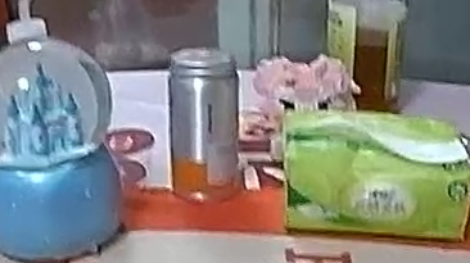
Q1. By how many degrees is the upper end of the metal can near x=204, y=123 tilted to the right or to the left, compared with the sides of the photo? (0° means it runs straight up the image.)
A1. left by 2°

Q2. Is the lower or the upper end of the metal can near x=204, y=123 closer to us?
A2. upper

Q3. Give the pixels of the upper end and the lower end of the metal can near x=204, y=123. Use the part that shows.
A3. x=201, y=47 and x=206, y=200

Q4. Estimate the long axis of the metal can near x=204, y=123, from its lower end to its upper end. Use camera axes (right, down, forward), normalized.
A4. x=-0.02, y=-0.96, z=-0.27

